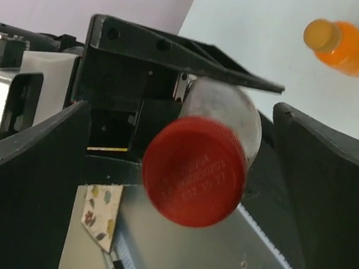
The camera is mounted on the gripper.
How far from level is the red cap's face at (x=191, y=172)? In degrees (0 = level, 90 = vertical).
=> 40°
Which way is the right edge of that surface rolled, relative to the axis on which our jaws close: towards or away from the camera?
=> towards
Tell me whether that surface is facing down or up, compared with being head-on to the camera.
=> down
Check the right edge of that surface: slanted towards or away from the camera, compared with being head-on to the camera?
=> towards
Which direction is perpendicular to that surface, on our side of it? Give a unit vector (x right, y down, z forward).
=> (-0.25, 0.13, -0.96)
